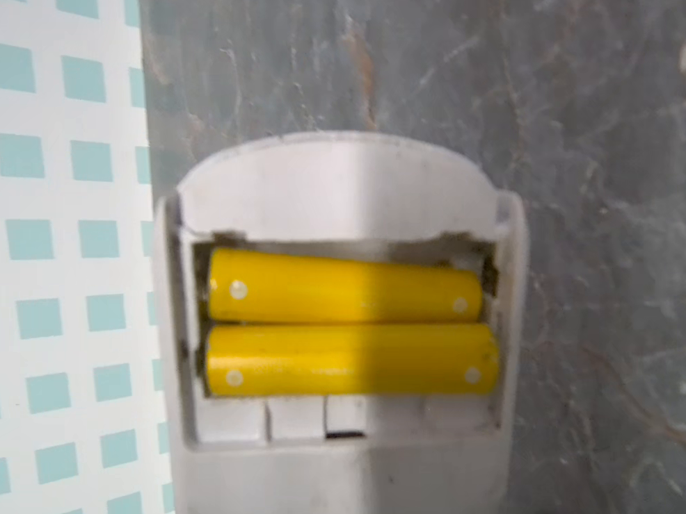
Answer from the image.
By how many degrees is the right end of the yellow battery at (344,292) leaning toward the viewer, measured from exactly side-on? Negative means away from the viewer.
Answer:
-7
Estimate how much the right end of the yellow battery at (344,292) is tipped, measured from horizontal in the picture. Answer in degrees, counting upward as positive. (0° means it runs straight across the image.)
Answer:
-2
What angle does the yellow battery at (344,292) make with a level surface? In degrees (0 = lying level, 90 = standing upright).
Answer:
59°
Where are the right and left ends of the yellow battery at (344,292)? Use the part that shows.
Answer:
(481,297) and (207,287)
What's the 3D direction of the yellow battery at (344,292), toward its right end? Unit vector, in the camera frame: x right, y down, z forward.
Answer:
[0.99, 0.04, 0.10]
